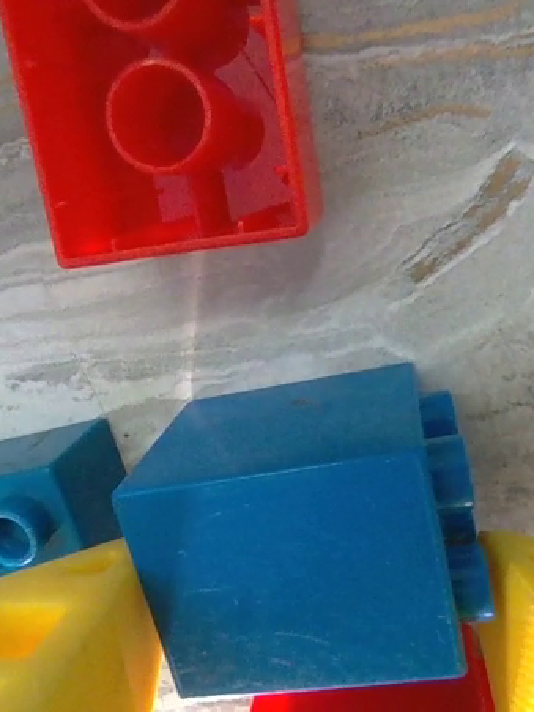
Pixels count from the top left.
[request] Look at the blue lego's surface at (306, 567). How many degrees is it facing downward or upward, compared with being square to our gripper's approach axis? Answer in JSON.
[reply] {"direction": "up", "degrees": 11}
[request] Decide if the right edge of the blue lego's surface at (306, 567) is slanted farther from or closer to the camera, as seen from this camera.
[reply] Closer.
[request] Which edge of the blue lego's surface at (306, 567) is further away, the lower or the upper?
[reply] Lower.
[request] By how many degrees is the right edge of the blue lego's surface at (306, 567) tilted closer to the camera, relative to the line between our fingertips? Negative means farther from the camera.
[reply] 6
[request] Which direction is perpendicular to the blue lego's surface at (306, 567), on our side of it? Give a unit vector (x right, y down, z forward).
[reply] x=-0.18, y=0.28, z=-0.95
